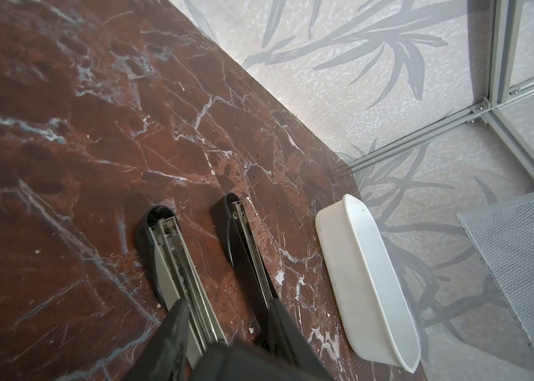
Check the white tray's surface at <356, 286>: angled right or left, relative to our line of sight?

left

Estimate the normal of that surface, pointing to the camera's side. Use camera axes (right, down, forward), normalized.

[-0.73, -0.13, -0.68]

